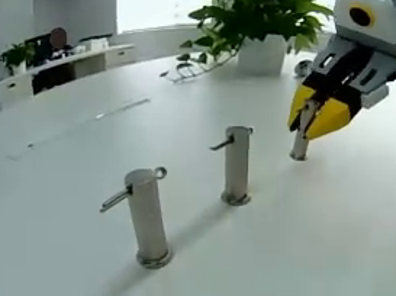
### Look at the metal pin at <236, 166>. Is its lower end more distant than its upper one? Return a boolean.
true

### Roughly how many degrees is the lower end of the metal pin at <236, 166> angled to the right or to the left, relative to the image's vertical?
3 deg left

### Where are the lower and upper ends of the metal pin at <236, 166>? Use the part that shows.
<235, 205> and <238, 127>

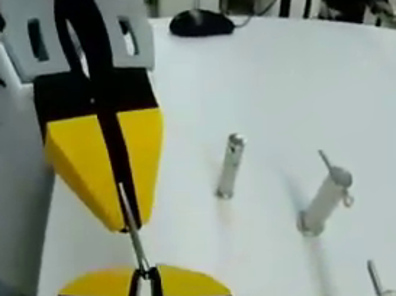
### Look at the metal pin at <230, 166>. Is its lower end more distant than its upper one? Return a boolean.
true

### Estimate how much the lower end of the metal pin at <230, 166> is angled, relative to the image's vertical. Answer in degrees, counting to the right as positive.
-14

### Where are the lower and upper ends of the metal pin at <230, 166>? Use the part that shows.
<222, 198> and <238, 134>

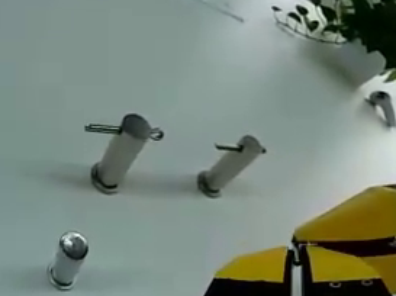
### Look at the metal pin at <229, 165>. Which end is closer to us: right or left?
right

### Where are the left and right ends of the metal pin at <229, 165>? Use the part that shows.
<201, 191> and <257, 140>

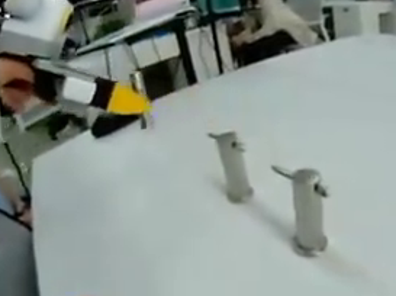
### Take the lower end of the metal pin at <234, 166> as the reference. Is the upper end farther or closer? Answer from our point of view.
closer

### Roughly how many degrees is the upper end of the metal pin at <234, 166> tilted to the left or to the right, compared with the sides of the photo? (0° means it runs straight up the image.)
12 deg left

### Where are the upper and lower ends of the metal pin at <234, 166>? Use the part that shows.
<226, 130> and <241, 202>

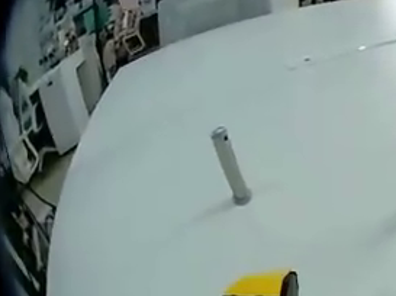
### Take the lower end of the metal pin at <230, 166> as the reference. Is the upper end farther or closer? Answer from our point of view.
closer

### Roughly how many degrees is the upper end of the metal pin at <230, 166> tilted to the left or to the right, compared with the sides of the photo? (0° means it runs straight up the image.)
21 deg left

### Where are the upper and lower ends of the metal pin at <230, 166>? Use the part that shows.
<216, 128> and <246, 203>

